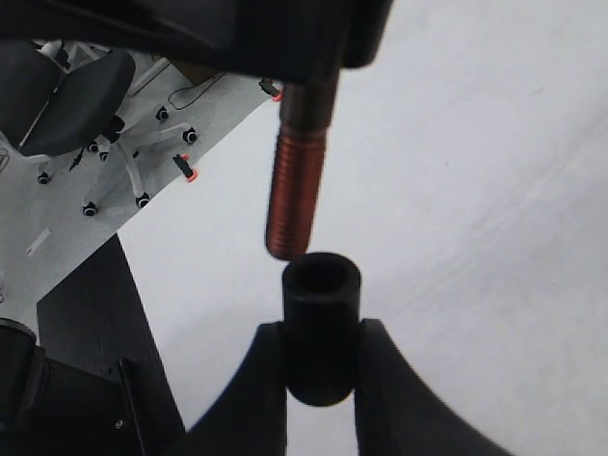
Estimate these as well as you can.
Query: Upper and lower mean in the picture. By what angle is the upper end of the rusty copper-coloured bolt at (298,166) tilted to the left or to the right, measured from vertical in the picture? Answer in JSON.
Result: {"direction": "right", "degrees": 8}
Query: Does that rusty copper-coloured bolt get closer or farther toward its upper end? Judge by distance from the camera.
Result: Closer
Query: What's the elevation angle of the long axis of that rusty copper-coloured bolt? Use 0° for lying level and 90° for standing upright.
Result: 50 degrees
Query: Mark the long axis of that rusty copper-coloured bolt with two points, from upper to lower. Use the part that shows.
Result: (312,68) and (285,260)
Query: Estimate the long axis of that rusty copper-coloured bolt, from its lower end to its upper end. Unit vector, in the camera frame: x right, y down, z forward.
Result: [0.13, -0.79, -0.60]
